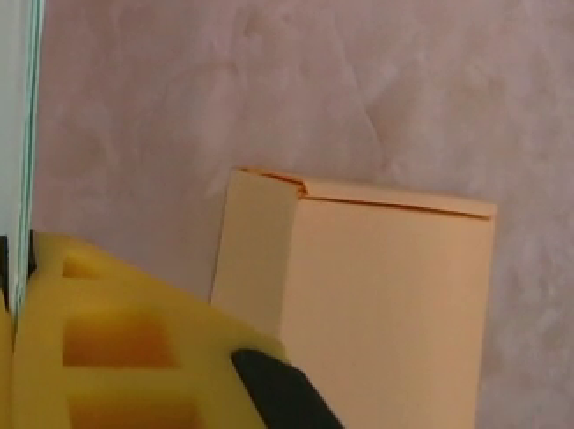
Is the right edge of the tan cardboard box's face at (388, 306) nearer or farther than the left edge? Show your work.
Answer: Normal (right, down, forward): x=0.62, y=0.20, z=-0.76
Result: farther
